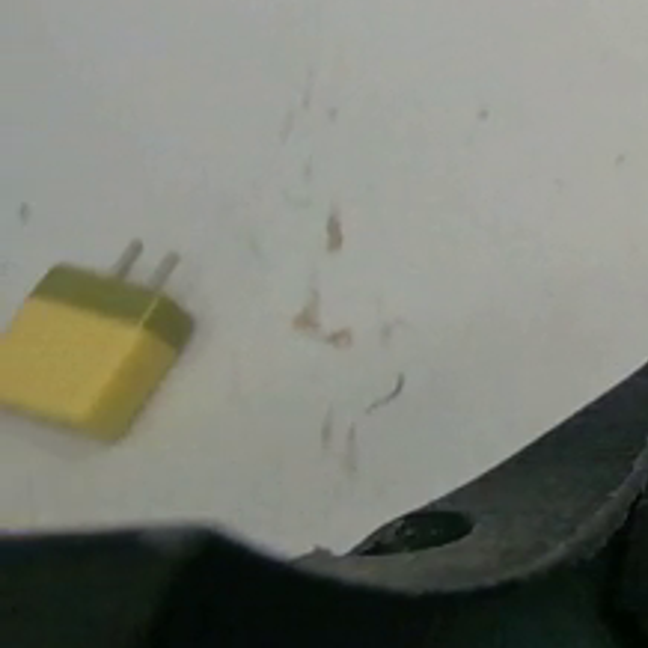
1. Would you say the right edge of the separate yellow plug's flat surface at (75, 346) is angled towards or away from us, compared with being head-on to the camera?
towards
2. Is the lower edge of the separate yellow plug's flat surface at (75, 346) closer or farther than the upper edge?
closer
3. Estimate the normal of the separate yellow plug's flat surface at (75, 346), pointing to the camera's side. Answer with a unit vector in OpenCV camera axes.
x=-0.28, y=-0.32, z=-0.91
